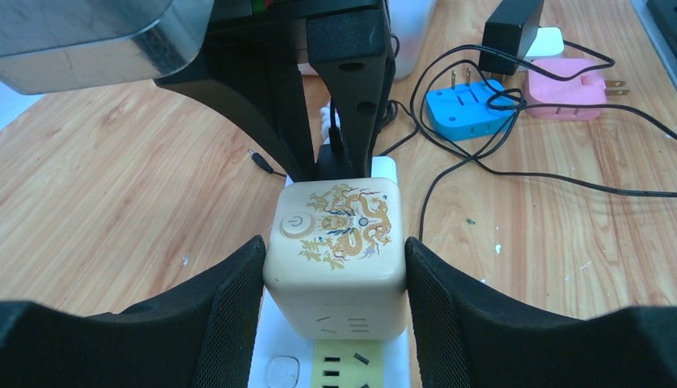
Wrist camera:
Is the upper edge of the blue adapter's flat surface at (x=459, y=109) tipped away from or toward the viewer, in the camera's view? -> away
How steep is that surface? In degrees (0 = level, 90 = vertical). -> 1°
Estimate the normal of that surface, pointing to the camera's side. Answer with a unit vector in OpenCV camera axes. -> x=-0.17, y=-0.61, z=-0.77
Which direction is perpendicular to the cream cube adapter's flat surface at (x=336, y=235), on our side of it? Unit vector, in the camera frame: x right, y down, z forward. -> x=-0.18, y=-0.63, z=-0.75
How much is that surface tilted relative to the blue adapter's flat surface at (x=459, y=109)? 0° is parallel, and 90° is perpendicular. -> 1°
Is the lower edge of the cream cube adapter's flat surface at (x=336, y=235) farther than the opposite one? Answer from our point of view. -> no
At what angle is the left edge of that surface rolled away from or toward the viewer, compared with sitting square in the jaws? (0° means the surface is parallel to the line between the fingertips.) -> away by 11°
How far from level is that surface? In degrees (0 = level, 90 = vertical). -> 1°
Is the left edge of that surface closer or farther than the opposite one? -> farther
